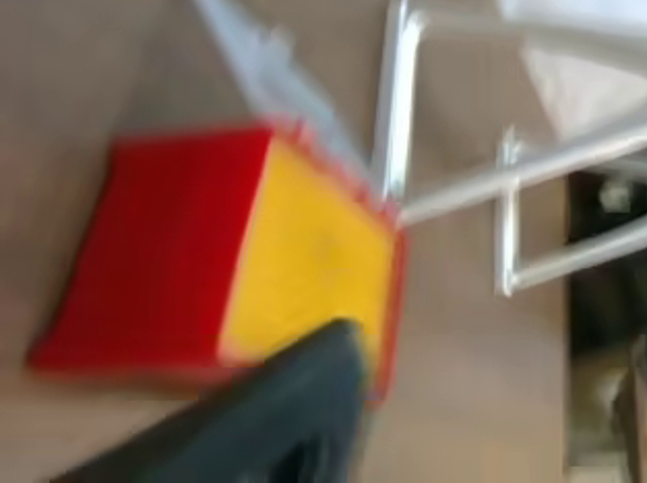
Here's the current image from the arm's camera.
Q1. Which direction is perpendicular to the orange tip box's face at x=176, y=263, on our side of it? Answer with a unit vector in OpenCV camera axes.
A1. (-0.48, -0.30, -0.82)

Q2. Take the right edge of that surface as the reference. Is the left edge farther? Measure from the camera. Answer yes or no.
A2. Yes.

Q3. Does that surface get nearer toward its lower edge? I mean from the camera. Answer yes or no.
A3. Yes.

